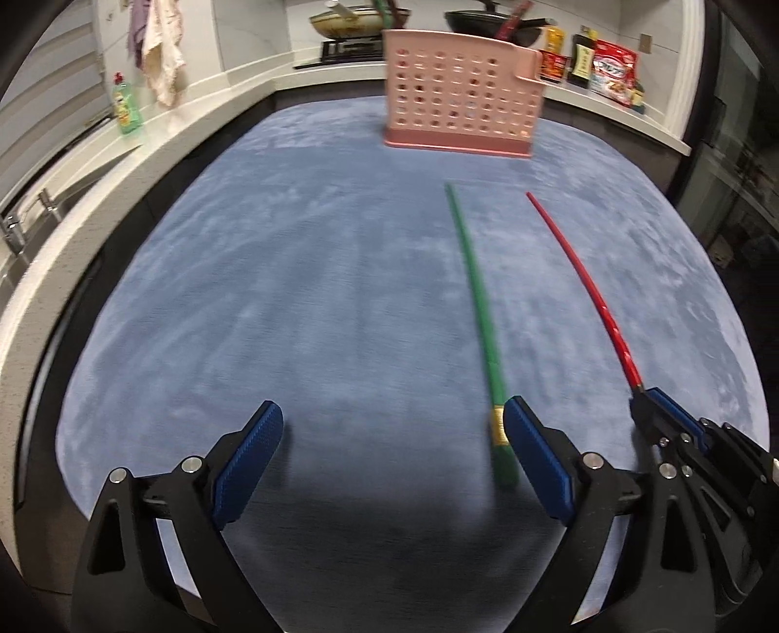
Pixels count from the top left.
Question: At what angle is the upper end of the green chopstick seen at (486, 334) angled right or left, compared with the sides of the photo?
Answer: 10 degrees left

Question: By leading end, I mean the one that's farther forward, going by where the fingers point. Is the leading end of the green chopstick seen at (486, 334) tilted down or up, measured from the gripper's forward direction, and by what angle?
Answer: 39 degrees up

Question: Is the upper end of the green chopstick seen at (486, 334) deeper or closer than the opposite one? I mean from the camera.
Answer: deeper

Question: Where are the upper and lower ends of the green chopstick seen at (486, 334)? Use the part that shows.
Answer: (449, 182) and (505, 488)

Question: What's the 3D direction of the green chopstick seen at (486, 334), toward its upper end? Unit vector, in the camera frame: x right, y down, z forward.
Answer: [0.01, -0.82, 0.58]

